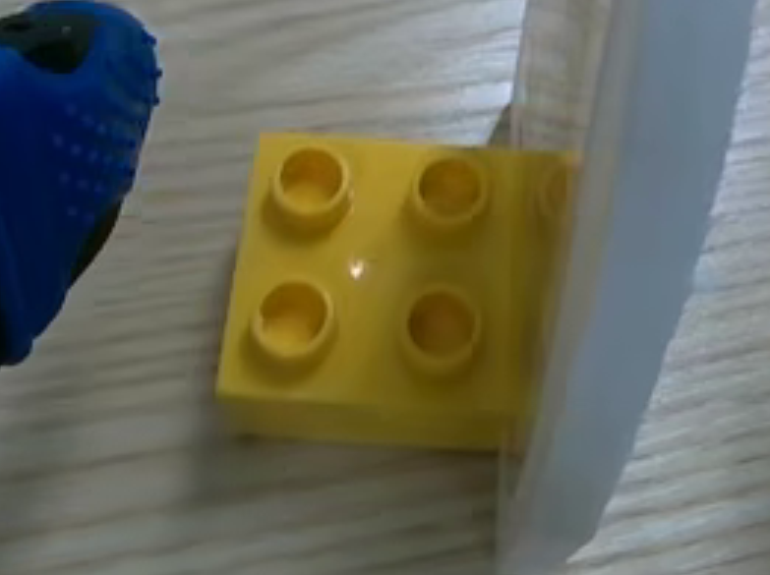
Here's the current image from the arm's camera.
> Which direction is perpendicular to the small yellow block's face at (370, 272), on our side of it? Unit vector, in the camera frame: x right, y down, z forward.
(0.01, -0.30, -0.95)
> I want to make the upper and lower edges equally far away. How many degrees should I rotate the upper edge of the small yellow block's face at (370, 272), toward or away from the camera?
Turn it 18 deg toward the camera.
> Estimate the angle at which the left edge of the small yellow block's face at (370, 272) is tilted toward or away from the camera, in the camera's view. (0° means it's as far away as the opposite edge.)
0 deg.
